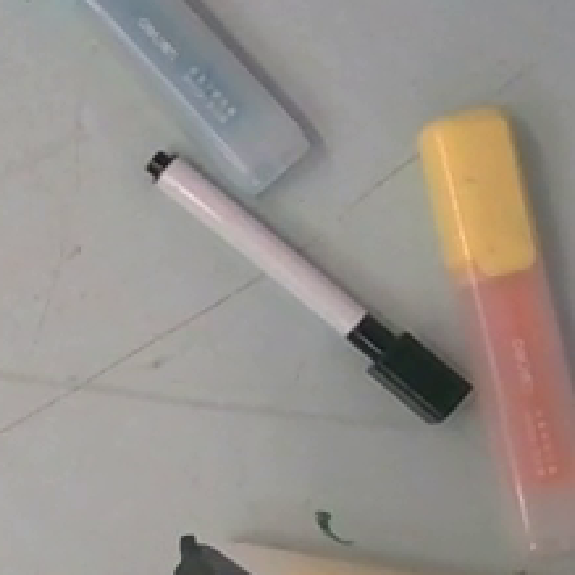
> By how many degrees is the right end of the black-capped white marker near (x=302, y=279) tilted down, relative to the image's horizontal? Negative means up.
40
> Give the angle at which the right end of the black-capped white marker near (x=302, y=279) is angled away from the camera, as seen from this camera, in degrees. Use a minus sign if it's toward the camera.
0
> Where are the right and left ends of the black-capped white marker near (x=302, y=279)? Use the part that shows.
(x=456, y=407) and (x=153, y=157)
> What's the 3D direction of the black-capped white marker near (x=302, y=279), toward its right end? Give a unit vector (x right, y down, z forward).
x=0.76, y=0.65, z=-0.01
